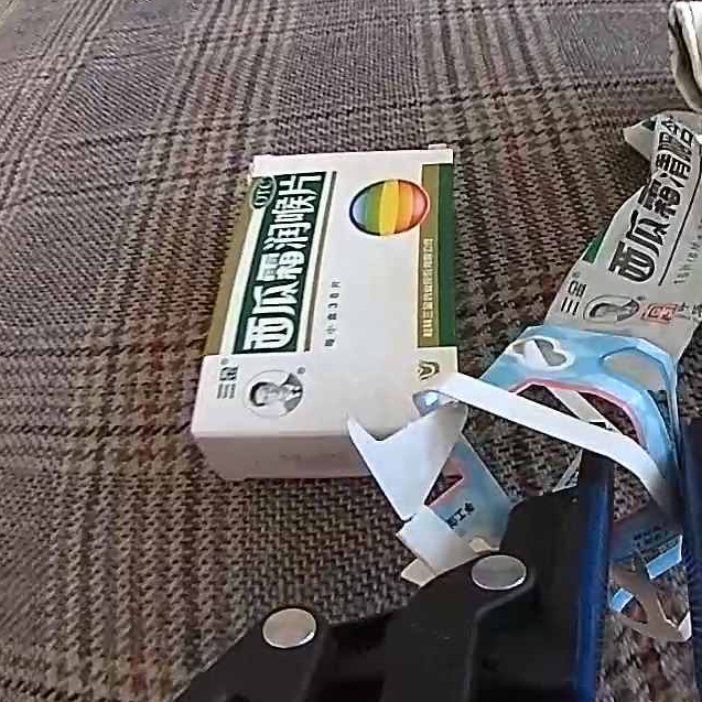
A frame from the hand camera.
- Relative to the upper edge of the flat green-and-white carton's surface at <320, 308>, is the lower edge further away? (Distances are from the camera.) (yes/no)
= No
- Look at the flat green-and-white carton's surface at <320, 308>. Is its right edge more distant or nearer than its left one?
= Nearer
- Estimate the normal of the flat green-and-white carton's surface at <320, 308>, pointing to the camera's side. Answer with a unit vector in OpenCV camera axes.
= x=-0.19, y=-0.57, z=-0.80
